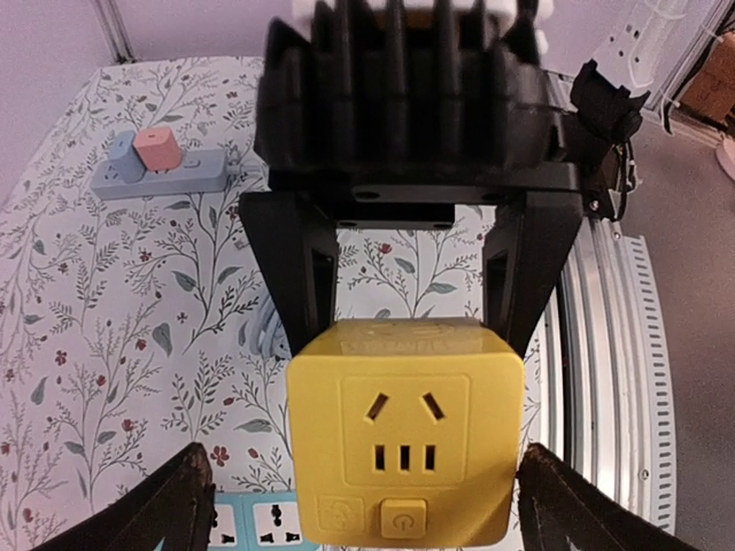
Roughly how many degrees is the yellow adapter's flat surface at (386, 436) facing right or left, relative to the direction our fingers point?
Left by 8 degrees.
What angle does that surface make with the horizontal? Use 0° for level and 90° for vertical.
30 degrees.
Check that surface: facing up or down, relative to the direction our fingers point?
Up.
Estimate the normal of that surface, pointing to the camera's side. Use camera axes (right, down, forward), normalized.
[-0.12, 0.03, -0.99]
